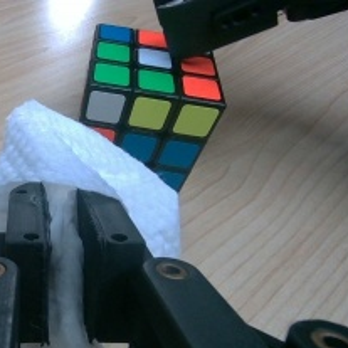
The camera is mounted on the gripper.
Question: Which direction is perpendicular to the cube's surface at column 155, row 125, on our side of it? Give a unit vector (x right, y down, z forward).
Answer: x=0.11, y=0.70, z=-0.71

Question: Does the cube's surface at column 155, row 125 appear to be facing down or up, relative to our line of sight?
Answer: Down

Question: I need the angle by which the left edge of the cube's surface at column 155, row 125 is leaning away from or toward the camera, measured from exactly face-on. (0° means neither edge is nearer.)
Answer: 7° toward the camera

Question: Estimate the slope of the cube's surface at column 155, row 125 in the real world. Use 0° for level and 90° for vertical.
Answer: 88°

